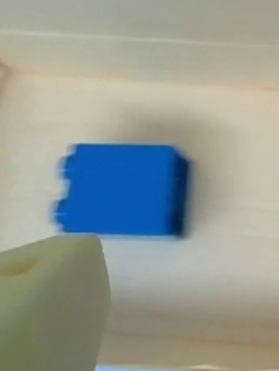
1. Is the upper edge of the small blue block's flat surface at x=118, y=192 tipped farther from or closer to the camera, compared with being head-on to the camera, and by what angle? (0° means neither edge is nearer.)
6° farther
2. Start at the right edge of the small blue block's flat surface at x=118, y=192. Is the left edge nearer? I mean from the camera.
nope
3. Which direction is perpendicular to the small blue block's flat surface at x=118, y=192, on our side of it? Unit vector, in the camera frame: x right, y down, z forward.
[-0.30, -0.11, -0.95]
